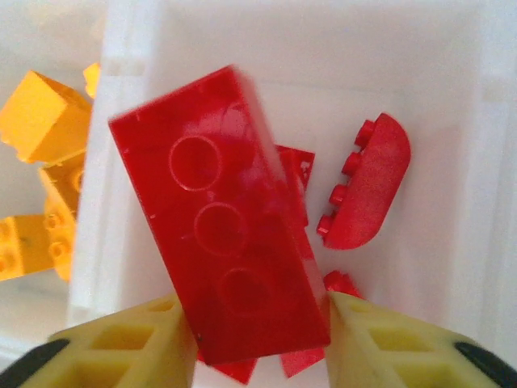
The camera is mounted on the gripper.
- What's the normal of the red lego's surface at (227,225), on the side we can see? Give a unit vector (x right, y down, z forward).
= (-0.13, 0.21, -0.97)
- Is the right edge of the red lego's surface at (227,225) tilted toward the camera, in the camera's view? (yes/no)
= Yes.
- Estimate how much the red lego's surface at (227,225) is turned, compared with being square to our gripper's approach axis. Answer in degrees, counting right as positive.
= -8
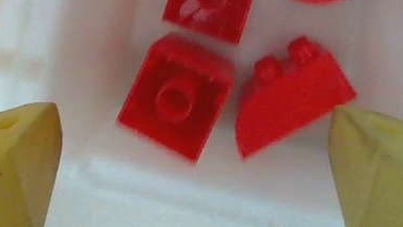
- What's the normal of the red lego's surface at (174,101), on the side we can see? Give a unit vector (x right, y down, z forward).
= (-0.08, 0.33, -0.94)
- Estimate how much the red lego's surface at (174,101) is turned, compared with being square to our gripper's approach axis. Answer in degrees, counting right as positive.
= -6
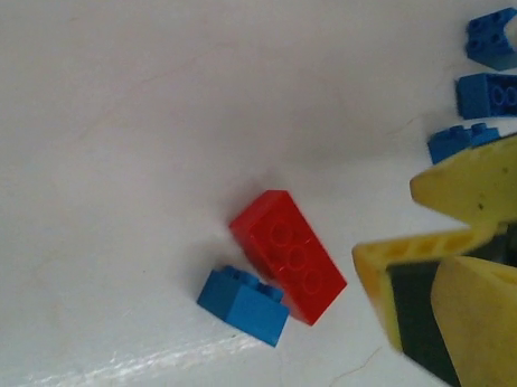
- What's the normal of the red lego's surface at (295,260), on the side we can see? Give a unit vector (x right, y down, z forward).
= (0.52, 0.03, -0.85)
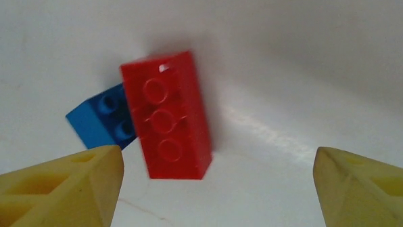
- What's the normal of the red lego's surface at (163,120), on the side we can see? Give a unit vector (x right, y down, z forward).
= (-0.34, 0.38, -0.86)
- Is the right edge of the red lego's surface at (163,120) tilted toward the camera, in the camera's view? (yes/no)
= Yes.
